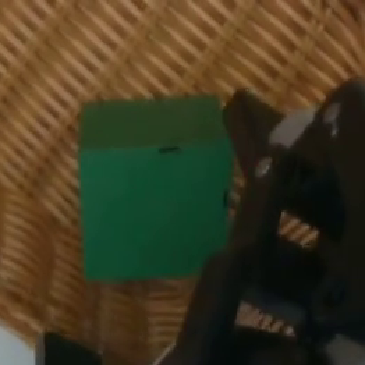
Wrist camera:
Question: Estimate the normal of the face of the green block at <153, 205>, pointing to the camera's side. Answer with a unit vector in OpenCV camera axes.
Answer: x=0.04, y=0.42, z=-0.91

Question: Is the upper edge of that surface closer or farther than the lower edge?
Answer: closer

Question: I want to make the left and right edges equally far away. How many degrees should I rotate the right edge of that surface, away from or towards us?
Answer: turn it towards us by 1°

